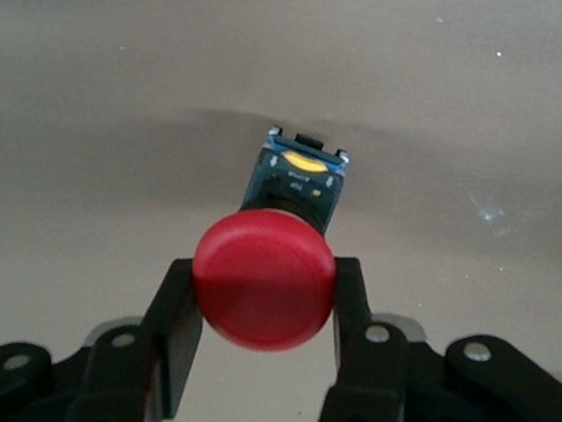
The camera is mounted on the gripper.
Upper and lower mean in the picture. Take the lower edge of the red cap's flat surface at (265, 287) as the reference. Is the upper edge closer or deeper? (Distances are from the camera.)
Closer
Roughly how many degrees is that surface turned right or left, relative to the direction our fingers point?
0 degrees
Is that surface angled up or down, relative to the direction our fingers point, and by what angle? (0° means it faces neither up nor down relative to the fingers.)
10 degrees down
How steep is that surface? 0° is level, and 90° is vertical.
2 degrees
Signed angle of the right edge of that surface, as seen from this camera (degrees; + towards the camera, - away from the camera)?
4
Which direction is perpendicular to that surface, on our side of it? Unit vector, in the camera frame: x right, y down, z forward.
[-0.03, 0.48, -0.88]
